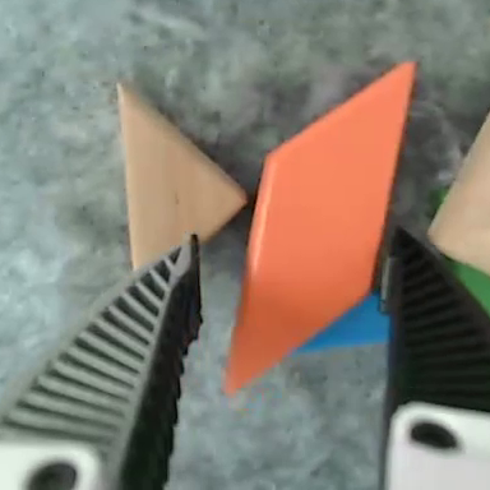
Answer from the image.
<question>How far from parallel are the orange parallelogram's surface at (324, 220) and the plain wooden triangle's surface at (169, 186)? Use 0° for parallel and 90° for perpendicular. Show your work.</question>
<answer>Normal (right, down, forward): [-0.01, 0.29, -0.96]
Other normal: [-0.05, 0.33, -0.94]
Result: 3°</answer>
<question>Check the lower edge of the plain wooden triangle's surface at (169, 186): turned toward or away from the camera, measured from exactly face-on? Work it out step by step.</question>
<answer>Normal (right, down, forward): [-0.05, 0.33, -0.94]
Result: away from the camera</answer>
